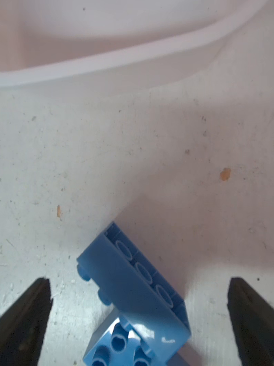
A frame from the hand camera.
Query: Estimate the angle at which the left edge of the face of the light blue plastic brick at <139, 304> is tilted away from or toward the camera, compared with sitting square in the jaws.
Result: 5 degrees away
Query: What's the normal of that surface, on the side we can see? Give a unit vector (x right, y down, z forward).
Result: x=-0.07, y=0.03, z=-1.00
